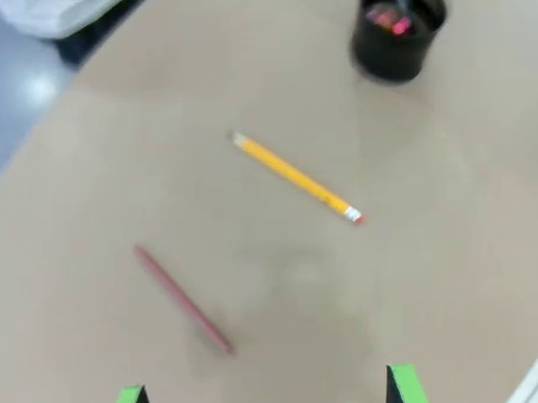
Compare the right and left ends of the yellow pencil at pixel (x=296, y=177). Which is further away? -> the left end
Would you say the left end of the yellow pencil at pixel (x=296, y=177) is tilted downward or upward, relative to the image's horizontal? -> upward
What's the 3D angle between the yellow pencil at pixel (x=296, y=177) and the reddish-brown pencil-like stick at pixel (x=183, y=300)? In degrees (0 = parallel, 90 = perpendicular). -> 11°
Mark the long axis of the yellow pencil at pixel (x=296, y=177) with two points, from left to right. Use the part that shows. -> (x=229, y=135) and (x=362, y=221)
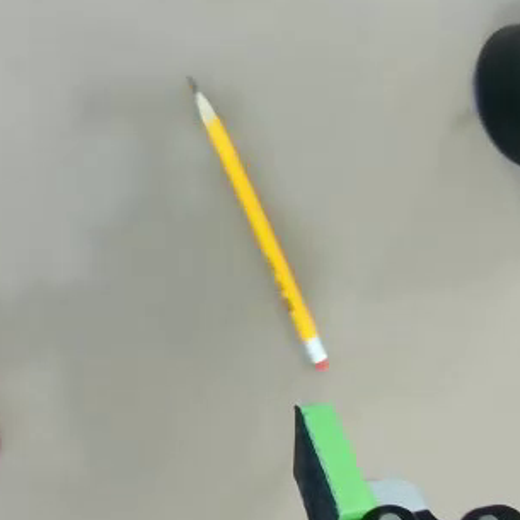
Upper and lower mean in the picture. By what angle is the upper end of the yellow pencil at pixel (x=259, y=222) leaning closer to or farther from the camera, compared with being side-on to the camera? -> 6° closer to the camera
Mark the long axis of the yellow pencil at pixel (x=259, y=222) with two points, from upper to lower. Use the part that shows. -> (x=190, y=78) and (x=323, y=370)
